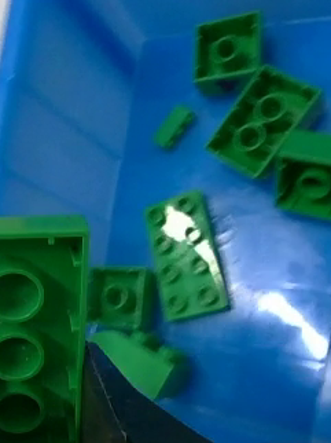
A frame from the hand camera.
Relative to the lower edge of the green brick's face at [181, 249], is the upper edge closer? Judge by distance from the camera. no
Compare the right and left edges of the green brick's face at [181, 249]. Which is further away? left
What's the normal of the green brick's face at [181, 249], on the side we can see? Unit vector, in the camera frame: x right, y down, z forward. [-0.33, -0.23, -0.92]
